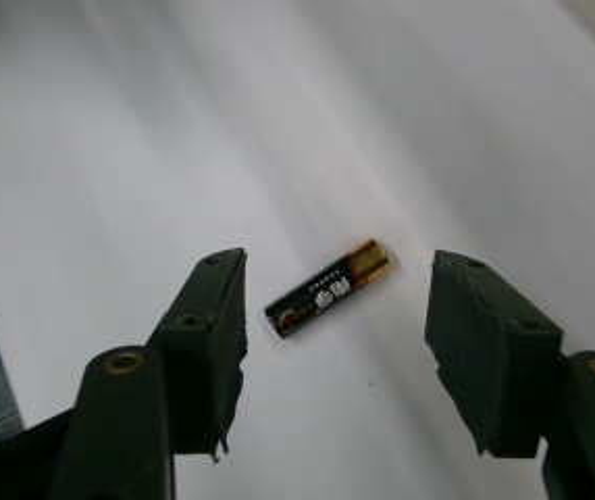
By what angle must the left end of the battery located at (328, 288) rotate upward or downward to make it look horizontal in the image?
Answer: turn it 32° up
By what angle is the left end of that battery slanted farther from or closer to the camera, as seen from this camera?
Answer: 2° closer
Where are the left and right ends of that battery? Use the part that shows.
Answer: (271, 324) and (385, 251)
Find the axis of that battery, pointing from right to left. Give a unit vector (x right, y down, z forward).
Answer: [-0.84, 0.53, -0.02]
